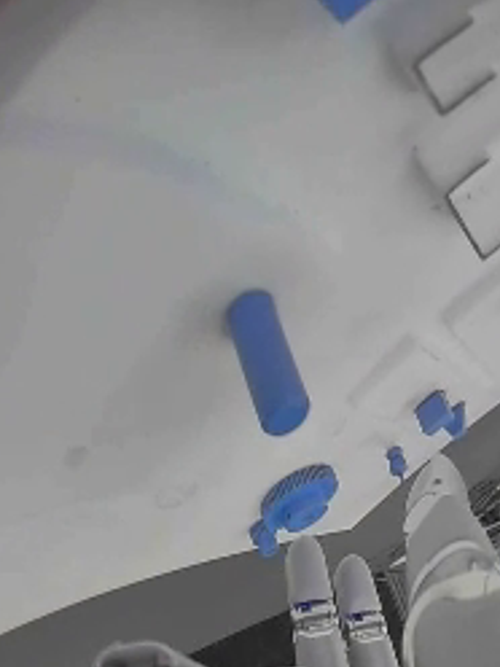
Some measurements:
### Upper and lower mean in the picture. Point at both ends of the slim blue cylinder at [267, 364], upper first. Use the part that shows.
[244, 294] and [291, 431]

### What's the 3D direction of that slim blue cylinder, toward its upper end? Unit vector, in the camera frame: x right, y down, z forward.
x=-0.28, y=-0.66, z=0.70

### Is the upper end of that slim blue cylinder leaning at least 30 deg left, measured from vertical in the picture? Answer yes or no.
no

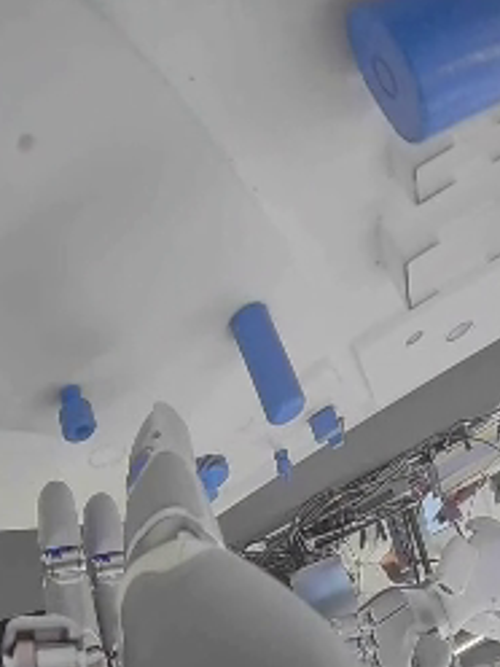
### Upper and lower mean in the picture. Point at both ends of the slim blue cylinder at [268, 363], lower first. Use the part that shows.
[290, 421] and [243, 306]

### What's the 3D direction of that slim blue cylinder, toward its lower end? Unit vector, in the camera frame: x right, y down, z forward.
x=0.39, y=0.76, z=-0.52

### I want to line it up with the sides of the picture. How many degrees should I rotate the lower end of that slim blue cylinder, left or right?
turn it left by 22 deg

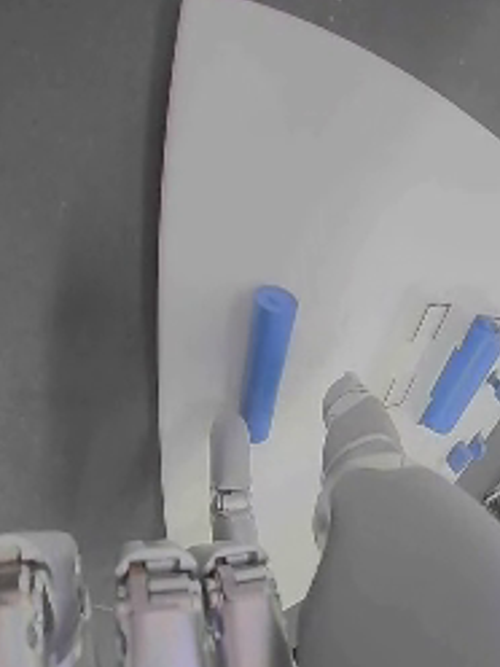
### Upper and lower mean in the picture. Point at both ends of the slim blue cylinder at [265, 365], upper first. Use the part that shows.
[279, 287] and [253, 442]

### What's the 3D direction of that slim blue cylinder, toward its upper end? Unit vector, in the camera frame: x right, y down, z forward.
x=0.14, y=-0.84, z=-0.52

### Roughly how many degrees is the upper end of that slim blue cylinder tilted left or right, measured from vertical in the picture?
right by 10 deg

